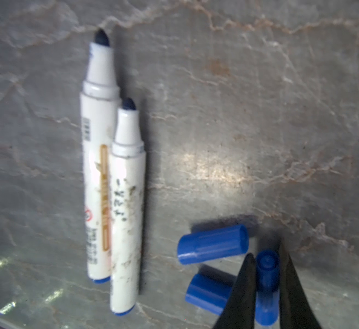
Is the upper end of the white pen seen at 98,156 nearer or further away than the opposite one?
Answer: Nearer
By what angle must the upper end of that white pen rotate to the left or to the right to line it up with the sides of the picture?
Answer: Turn it to the left by 1 degree
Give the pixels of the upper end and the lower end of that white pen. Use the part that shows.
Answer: 99,28 and 97,284
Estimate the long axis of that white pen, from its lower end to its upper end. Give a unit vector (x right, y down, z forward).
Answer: [0.12, -0.90, -0.41]
